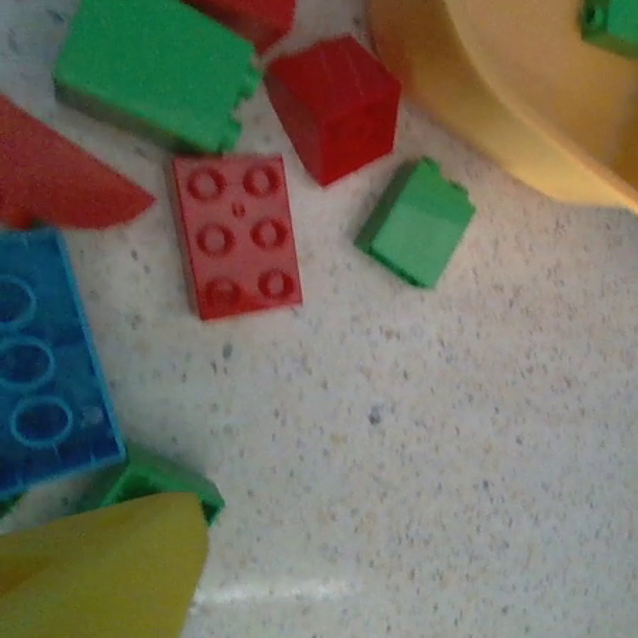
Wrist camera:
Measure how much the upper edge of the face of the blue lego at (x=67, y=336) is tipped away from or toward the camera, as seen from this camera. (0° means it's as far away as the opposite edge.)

Toward by 12 degrees

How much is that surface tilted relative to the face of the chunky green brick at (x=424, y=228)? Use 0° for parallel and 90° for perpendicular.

2 degrees

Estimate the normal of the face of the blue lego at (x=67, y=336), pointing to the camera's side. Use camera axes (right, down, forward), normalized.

x=0.34, y=0.17, z=-0.93

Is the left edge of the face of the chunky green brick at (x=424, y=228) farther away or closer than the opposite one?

Closer

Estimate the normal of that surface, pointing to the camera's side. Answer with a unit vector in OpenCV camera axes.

x=0.34, y=0.15, z=-0.93

